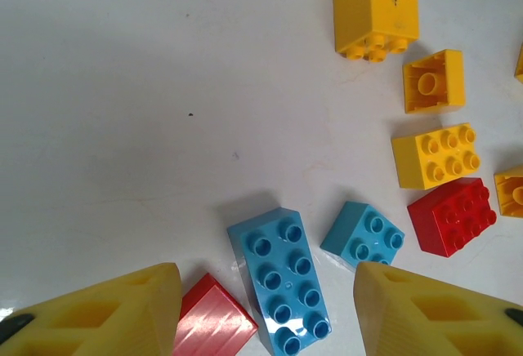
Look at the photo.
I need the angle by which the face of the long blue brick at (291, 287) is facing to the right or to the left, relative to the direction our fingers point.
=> Right by 26 degrees
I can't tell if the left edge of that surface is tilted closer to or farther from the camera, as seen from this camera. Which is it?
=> Closer
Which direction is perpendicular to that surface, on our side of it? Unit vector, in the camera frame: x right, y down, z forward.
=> x=0.37, y=-0.01, z=-0.93
